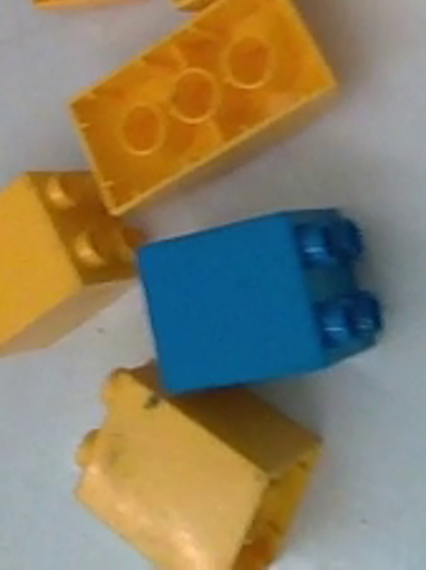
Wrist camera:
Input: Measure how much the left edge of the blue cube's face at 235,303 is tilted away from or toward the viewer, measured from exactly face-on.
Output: Away by 25°.
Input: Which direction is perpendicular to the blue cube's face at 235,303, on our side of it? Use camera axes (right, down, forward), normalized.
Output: [-0.44, 0.09, -0.90]
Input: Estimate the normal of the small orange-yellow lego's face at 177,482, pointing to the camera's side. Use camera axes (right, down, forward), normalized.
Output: [-0.43, 0.08, -0.90]
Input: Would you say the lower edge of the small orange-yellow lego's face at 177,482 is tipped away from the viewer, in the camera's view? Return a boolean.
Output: True
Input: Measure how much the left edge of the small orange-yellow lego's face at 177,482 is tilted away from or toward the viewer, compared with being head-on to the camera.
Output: Away by 28°.
